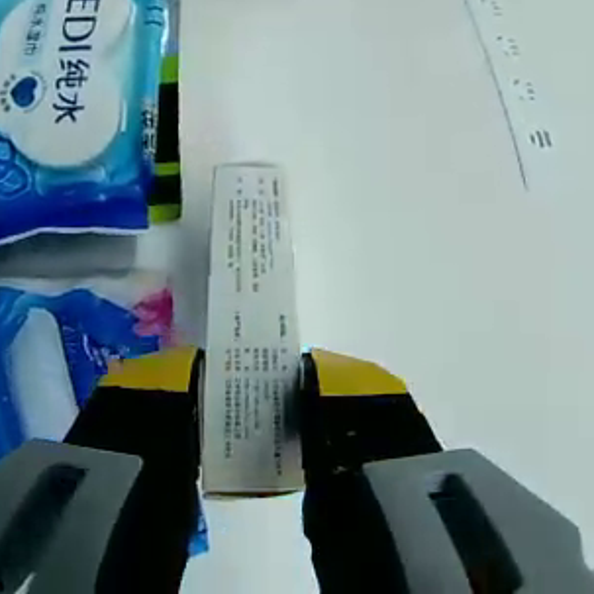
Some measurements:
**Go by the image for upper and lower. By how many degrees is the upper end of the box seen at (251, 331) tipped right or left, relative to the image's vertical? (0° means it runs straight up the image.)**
Left by 1°

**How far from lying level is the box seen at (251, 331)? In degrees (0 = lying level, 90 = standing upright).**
27°

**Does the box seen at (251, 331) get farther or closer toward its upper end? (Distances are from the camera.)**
Farther

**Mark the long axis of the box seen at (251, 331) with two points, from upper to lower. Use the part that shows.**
(249, 163) and (255, 495)

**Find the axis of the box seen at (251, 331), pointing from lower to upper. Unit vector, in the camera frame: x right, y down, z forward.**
(-0.08, -0.89, 0.44)

